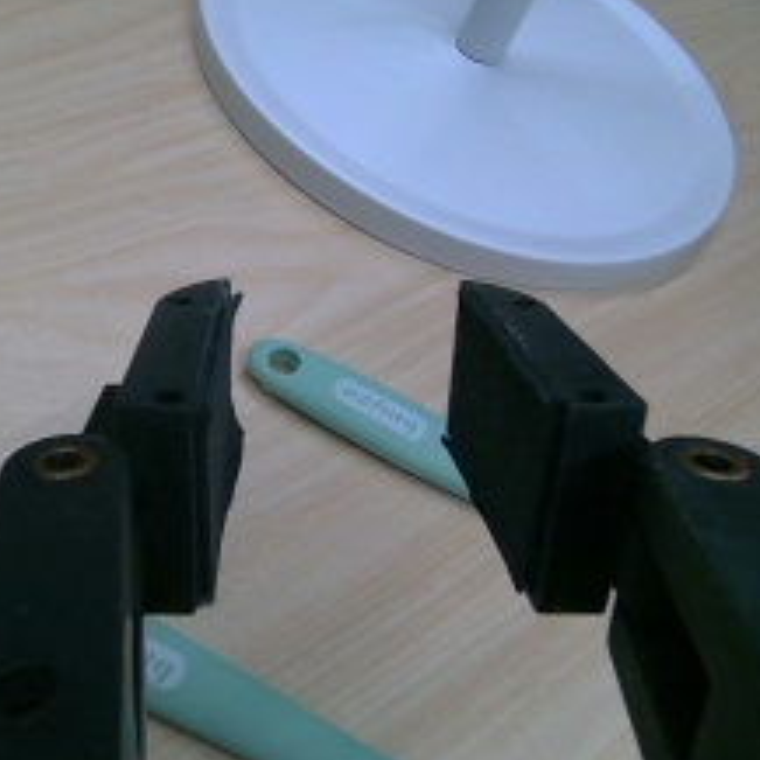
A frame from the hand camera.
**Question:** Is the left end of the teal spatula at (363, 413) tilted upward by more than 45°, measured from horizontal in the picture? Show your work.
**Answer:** Ends: left (251, 346); right (480, 483)
Result: No.

